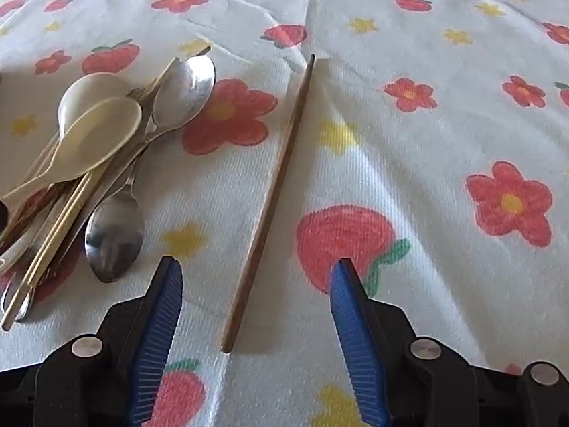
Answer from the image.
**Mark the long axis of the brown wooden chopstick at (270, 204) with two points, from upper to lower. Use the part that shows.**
(314, 55) and (224, 352)

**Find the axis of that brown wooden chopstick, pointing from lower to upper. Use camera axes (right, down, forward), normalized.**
x=0.22, y=-0.80, z=0.55

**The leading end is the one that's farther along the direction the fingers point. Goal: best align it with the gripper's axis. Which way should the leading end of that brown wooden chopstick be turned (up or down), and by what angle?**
Turn it 35 degrees down.

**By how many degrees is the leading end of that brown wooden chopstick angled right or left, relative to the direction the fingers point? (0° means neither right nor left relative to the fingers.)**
18 degrees right.

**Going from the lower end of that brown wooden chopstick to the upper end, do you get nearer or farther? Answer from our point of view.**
Farther.

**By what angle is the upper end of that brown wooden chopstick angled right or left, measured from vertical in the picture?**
17 degrees right.

